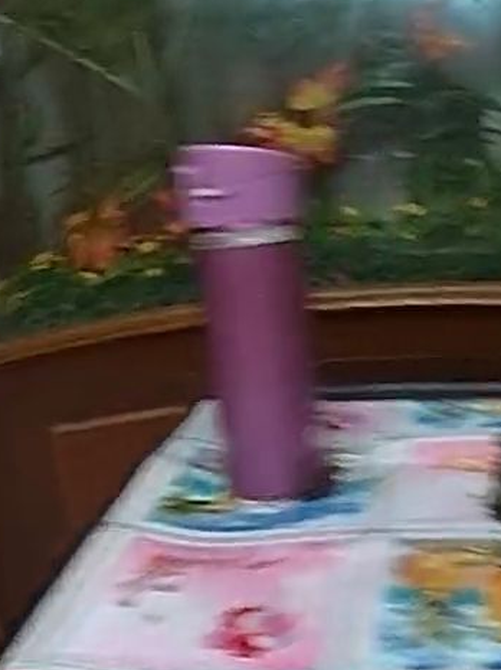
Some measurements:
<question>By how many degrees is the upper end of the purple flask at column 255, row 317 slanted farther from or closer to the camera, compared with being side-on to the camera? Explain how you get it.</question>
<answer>Ends: upper column 232, row 136; lower column 280, row 501
Axis, lower to upper (right, down, forward): x=-0.15, y=-0.97, z=-0.21
Result: 12 deg closer</answer>
